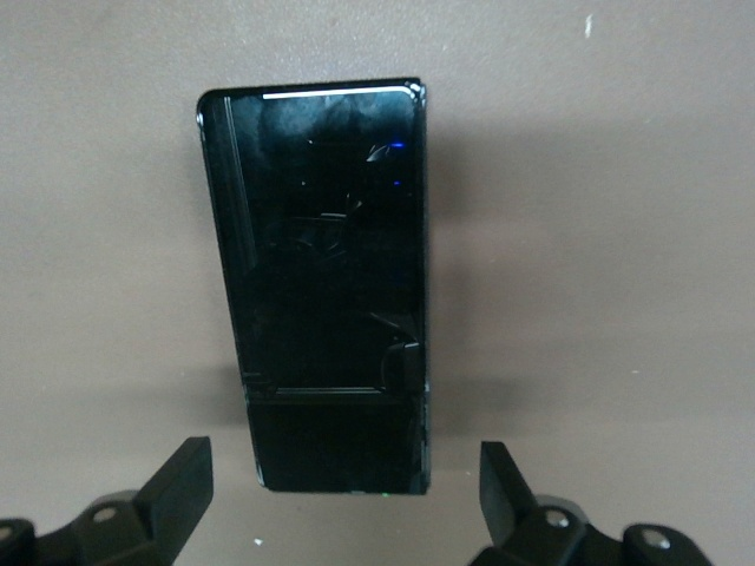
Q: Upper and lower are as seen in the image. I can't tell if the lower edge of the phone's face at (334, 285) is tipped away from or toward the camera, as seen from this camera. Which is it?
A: away
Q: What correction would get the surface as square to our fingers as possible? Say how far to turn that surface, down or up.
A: turn it up by 15°
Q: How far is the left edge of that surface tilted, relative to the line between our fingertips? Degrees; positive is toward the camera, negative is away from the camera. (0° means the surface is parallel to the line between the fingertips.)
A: -4
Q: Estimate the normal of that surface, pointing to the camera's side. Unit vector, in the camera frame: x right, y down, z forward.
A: [-0.07, 0.36, -0.93]
